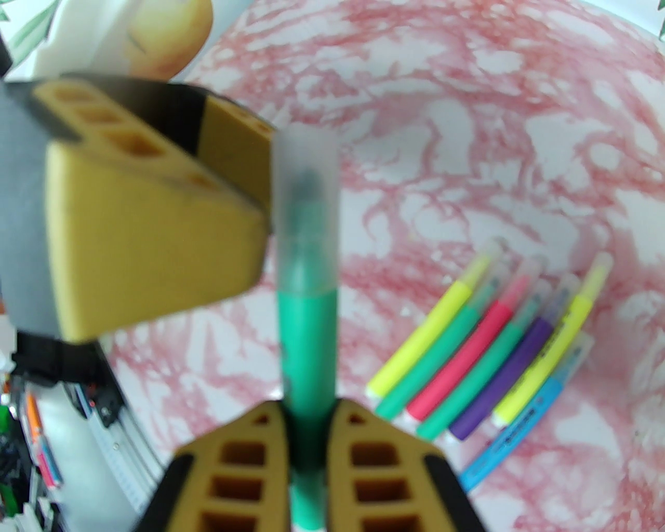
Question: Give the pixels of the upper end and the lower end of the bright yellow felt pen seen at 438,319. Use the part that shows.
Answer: 498,235 and 370,398

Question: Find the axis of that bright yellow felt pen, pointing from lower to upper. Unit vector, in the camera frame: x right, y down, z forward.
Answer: (0.63, -0.77, -0.02)

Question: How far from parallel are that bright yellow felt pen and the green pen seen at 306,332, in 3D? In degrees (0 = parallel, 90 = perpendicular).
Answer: 40 deg

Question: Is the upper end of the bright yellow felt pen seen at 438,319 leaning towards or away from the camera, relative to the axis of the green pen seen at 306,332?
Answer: away

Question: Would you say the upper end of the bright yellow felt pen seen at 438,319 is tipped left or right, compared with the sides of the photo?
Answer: right

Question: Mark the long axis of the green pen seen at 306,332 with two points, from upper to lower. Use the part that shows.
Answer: 305,124 and 309,530

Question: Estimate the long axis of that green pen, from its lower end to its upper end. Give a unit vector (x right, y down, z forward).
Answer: (0.01, -0.98, -0.21)

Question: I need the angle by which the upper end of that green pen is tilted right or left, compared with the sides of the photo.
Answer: 1 deg left

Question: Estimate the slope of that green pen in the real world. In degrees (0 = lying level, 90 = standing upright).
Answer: 26 deg

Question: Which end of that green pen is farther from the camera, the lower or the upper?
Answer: lower

